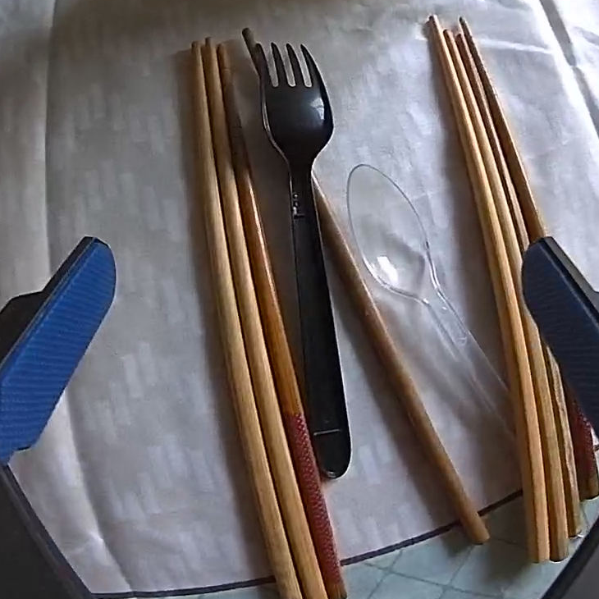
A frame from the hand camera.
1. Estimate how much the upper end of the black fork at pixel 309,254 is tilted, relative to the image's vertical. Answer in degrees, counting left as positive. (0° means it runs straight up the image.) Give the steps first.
Ends: upper 287,26; lower 334,477
Result: 6
